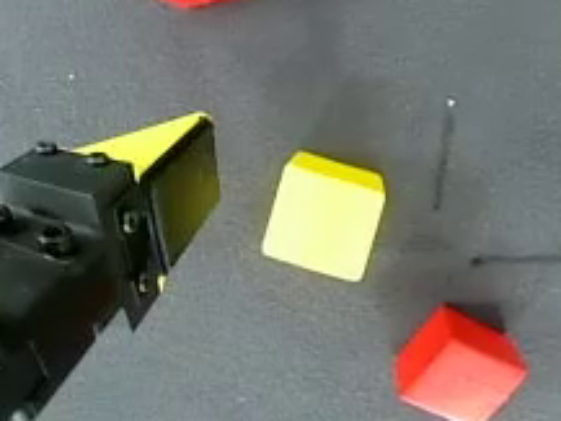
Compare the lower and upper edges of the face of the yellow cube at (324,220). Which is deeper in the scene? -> the lower edge
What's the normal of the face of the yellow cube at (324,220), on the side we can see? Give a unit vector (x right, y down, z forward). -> x=-0.18, y=0.23, z=-0.96
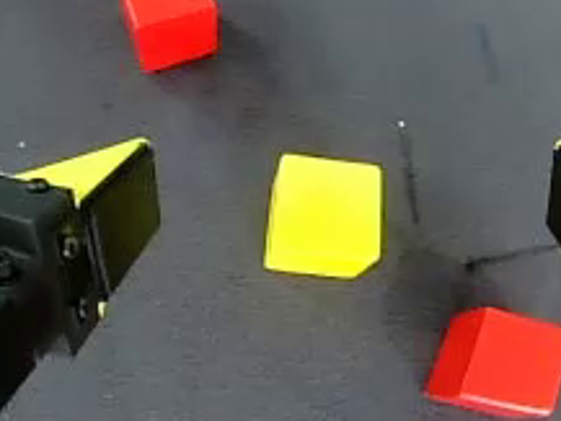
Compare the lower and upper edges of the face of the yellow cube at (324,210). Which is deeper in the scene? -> the upper edge
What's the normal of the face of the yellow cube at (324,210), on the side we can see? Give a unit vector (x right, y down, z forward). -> x=0.07, y=-0.27, z=-0.96
